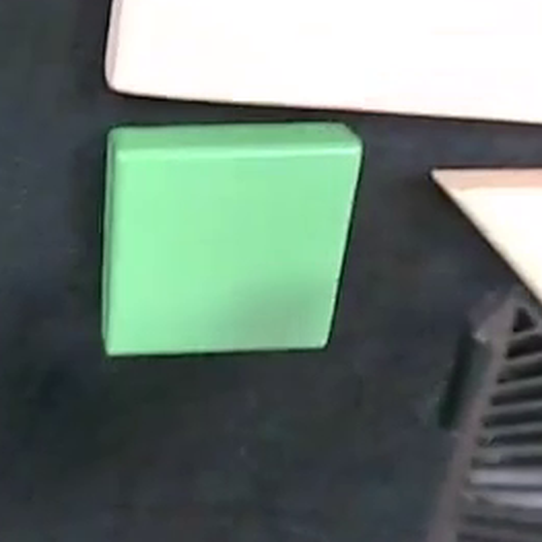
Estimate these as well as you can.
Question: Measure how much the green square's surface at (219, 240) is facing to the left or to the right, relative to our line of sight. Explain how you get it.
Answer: Normal (right, down, forward): (0.27, 0.54, -0.80)
Result: right by 15°

